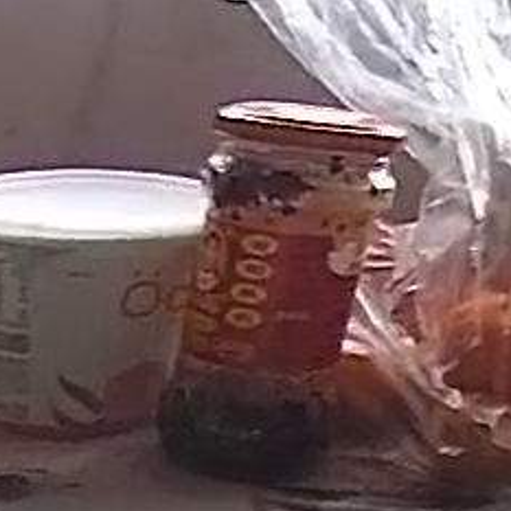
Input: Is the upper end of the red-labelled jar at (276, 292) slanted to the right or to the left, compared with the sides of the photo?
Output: Right.
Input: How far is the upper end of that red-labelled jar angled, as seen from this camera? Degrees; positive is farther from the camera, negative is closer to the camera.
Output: -15
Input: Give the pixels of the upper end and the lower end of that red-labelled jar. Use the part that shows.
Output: (322, 106) and (238, 482)
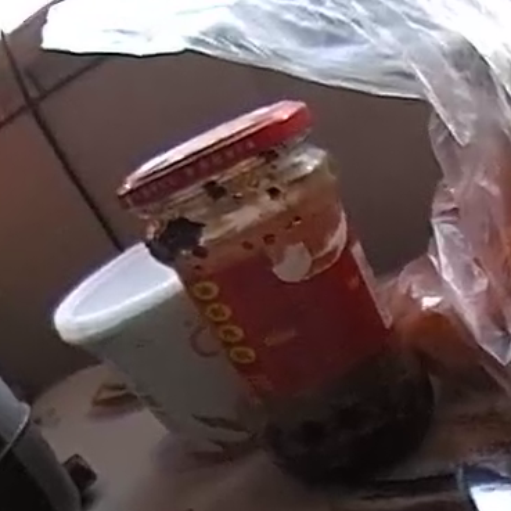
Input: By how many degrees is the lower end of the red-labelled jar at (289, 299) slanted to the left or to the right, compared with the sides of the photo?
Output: Right by 26 degrees.
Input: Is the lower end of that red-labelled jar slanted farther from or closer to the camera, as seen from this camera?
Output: Farther.
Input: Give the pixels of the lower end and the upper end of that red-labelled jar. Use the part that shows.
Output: (372, 473) and (206, 131)
